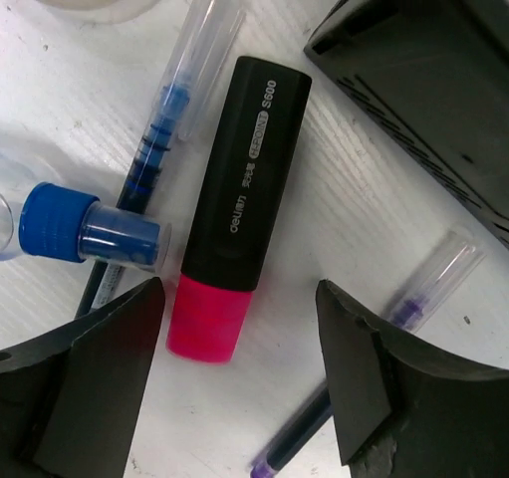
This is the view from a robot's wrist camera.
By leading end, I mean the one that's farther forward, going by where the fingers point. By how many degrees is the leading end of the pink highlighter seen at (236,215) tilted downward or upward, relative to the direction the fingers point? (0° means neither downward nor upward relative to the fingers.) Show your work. Ends: upper (279,64); lower (195,360)
Axis, lower to upper (right, down, forward): x=0.28, y=-0.93, z=-0.26
Fingers: x=0.01, y=-0.77, z=0.64
Result: 55 deg up
